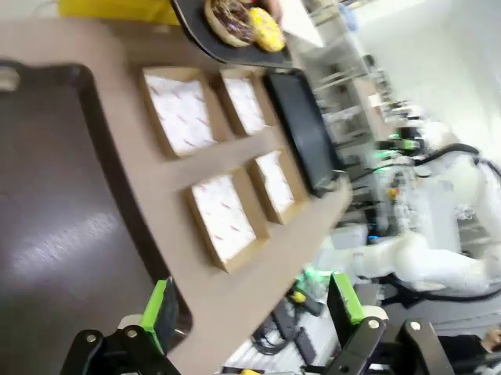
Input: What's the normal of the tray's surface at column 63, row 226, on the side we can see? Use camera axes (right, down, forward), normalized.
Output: x=0.75, y=-0.22, z=-0.62
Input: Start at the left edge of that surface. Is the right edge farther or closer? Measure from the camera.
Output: farther
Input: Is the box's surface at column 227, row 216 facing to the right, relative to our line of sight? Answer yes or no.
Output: yes
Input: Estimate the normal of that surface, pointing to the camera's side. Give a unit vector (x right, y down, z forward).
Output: x=0.75, y=-0.23, z=-0.62
